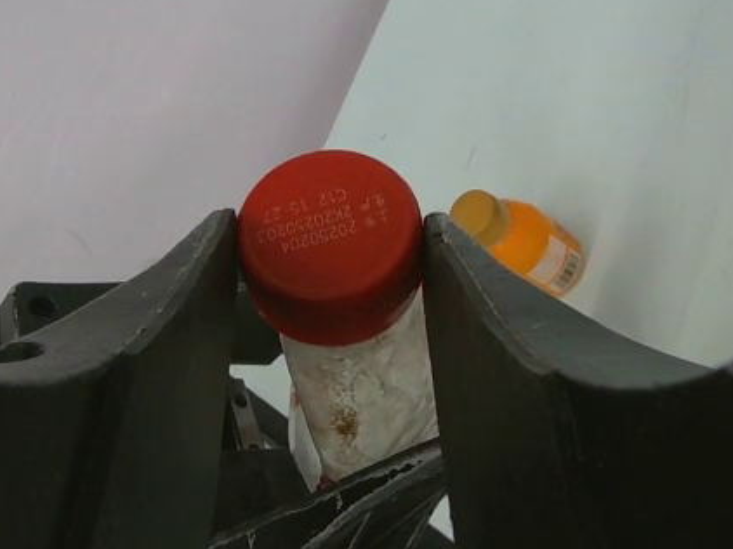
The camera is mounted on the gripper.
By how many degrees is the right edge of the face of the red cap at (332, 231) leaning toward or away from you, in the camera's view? Toward me by 5 degrees.
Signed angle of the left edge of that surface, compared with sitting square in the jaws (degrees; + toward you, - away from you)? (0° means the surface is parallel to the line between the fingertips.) -4
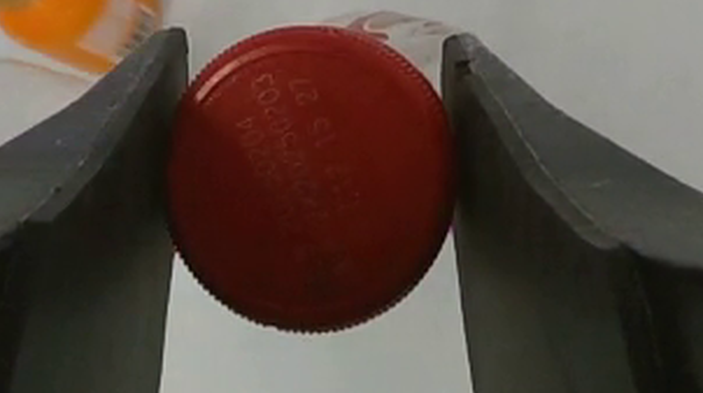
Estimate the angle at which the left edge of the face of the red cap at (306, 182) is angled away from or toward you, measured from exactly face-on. Away from me by 3 degrees.
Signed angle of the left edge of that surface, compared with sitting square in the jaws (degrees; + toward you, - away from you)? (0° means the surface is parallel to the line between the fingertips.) -1
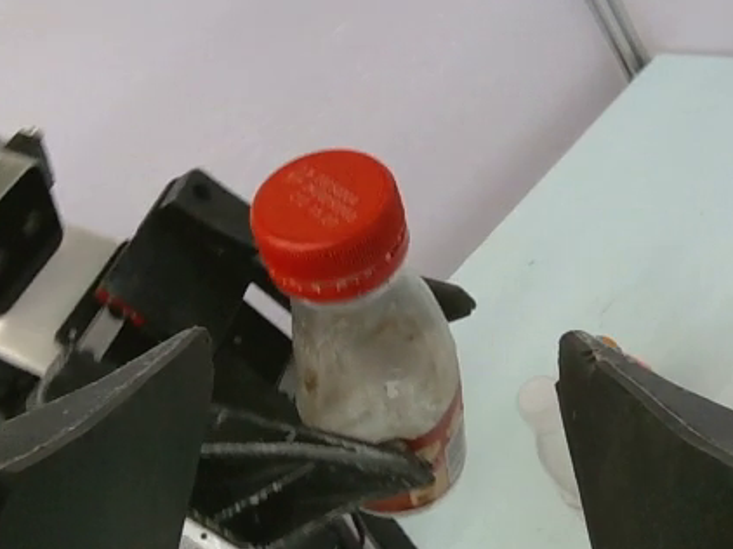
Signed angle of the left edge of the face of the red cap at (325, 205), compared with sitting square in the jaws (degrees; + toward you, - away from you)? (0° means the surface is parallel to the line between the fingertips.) -7
